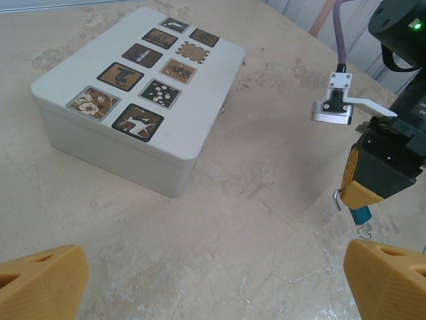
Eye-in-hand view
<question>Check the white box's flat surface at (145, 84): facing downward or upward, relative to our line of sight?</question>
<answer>up</answer>
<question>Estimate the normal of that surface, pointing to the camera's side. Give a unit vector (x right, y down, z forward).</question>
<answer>x=0.26, y=-0.57, z=-0.78</answer>
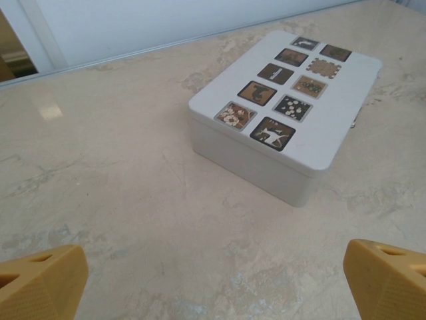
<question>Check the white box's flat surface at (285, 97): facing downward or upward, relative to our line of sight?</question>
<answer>up</answer>
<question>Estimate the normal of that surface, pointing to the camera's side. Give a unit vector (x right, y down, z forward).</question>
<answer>x=-0.01, y=-0.61, z=-0.80</answer>
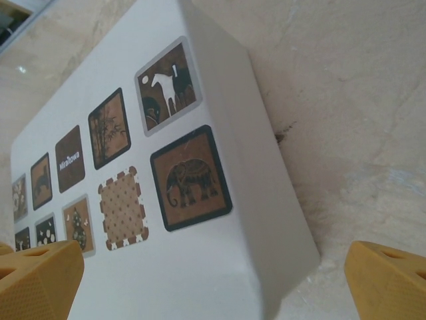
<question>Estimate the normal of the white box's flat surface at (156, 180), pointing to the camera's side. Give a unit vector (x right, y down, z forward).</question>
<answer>x=-0.58, y=-0.05, z=-0.81</answer>
